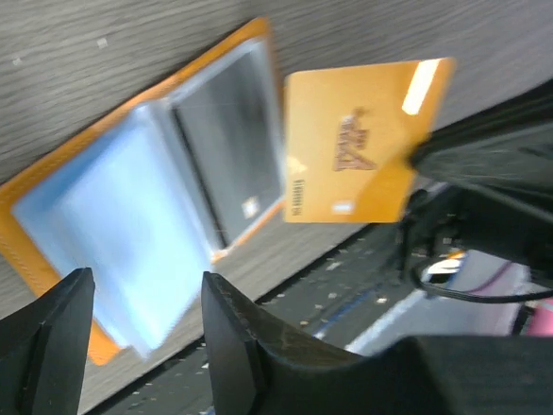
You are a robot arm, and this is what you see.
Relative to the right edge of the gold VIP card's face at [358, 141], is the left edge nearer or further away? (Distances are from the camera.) Nearer
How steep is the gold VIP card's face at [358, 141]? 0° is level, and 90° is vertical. 43 degrees
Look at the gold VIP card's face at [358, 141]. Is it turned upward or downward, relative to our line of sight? Down
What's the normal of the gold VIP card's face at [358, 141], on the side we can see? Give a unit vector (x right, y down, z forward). x=0.14, y=0.67, z=-0.73
